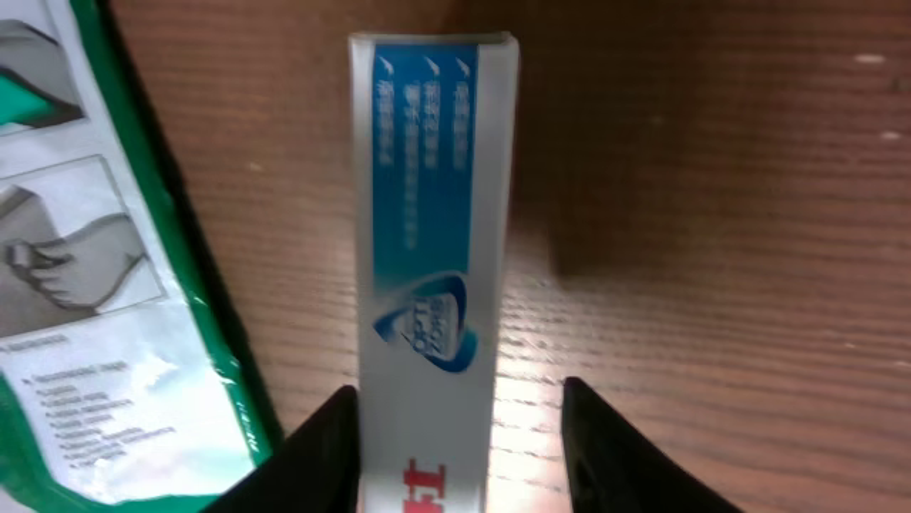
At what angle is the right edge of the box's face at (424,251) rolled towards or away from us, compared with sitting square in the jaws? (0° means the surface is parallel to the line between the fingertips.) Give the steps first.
Normal (right, down, forward): (-0.05, 0.29, -0.95)
Line between the fingertips: (1.00, 0.01, 0.00)
Result: 3° towards us.
